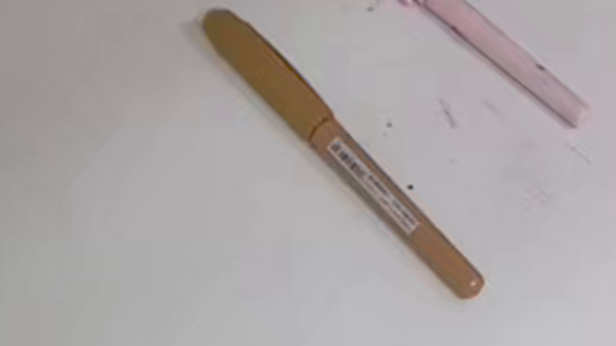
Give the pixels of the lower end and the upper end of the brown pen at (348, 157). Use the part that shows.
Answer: (477, 293) and (208, 11)
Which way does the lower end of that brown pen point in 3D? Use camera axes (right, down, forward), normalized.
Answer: x=0.64, y=0.67, z=-0.38
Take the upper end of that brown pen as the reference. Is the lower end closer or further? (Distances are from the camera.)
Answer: Closer
